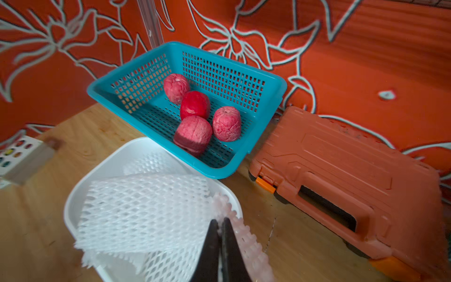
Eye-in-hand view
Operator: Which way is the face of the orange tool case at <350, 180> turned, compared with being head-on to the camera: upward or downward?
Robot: Up.
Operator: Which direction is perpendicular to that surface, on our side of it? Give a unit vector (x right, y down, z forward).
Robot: (0.02, -0.61, -0.79)
